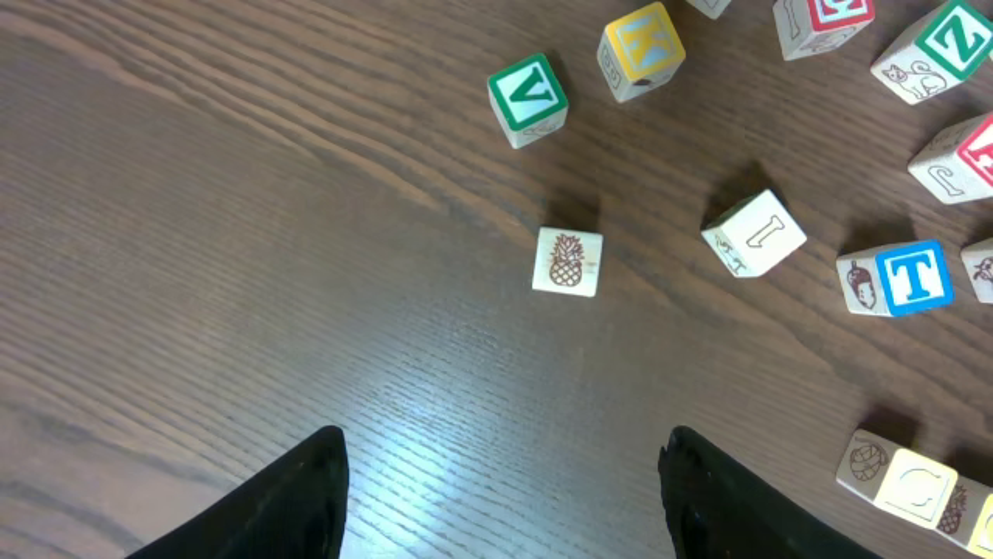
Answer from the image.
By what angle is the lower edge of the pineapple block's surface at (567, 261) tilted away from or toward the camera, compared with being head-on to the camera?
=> 2° toward
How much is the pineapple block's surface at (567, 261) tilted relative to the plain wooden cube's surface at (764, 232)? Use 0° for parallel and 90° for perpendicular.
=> 0°
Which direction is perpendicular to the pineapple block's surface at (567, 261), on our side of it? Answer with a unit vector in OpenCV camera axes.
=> (-0.07, 0.00, -1.00)
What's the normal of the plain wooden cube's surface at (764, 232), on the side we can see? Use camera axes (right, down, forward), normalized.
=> (-0.08, 0.00, -1.00)
